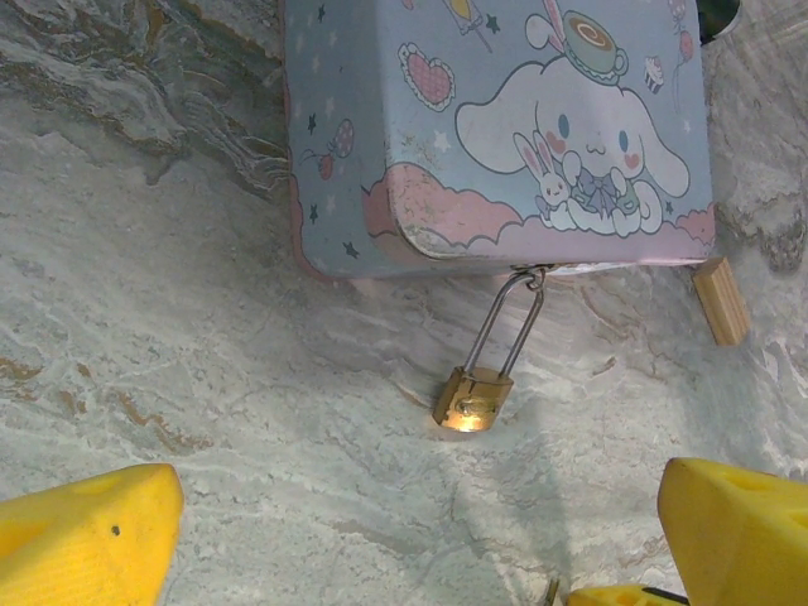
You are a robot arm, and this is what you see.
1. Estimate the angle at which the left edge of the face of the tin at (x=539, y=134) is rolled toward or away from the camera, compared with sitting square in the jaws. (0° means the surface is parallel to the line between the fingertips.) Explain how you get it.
Normal (right, down, forward): [0.55, -0.05, -0.83]
Line between the fingertips: [1.00, 0.00, -0.03]
Result: 35 degrees toward the camera
